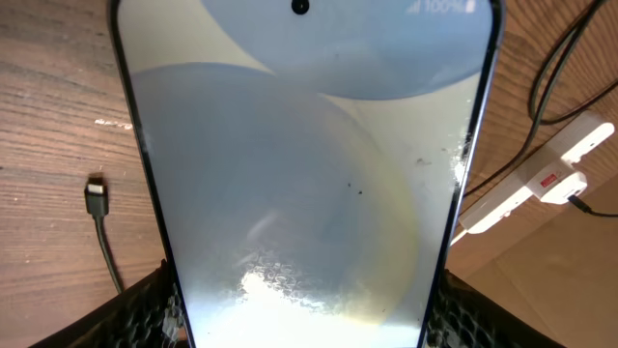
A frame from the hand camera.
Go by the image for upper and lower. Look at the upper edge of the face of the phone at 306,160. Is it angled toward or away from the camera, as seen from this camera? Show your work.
Normal (right, down, forward): x=0.01, y=0.40, z=-0.92
Result: toward the camera
